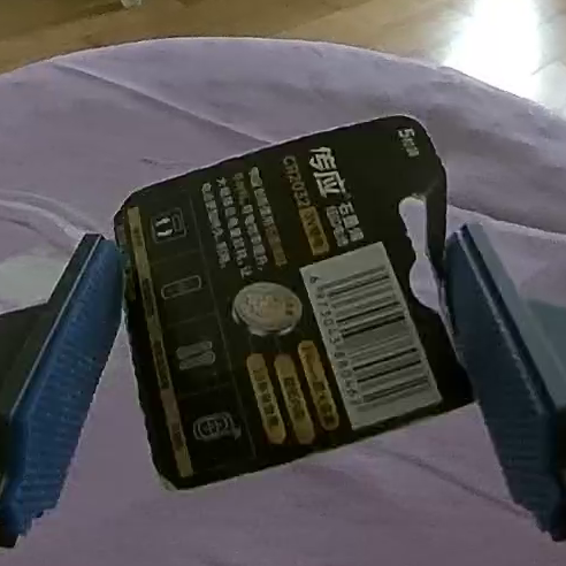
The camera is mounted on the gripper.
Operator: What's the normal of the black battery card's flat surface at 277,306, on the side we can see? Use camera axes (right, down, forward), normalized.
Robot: x=-0.16, y=-0.41, z=-0.90
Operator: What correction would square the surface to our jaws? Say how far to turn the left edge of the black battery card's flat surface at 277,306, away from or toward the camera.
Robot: turn it toward the camera by 10°
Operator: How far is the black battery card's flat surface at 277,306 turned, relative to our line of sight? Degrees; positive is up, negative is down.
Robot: 22
